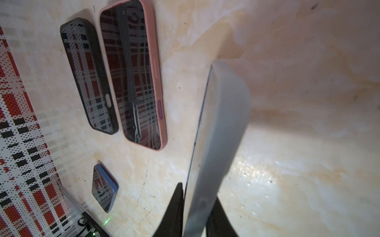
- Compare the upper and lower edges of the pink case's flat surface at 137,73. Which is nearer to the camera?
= The upper edge.
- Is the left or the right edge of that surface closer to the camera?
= The right edge.
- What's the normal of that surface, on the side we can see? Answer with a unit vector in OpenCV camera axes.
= (-0.49, 0.33, -0.81)
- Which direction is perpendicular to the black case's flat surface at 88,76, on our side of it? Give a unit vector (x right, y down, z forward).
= (-0.43, 0.36, -0.83)
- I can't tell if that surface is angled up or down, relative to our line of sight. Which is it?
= Down.
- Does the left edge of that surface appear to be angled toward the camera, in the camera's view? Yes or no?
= No.
